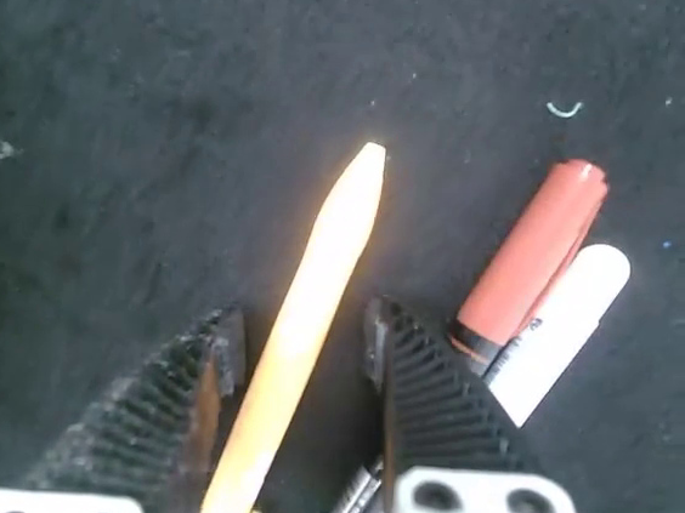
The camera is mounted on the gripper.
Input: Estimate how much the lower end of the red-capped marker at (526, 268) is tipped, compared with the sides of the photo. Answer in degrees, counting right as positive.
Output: -34
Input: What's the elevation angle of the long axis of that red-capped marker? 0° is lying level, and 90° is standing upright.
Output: 1 degree
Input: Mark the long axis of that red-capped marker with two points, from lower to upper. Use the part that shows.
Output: (461, 362) and (596, 166)
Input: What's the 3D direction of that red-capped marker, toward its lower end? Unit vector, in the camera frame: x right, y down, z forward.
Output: (-0.52, 0.85, 0.11)
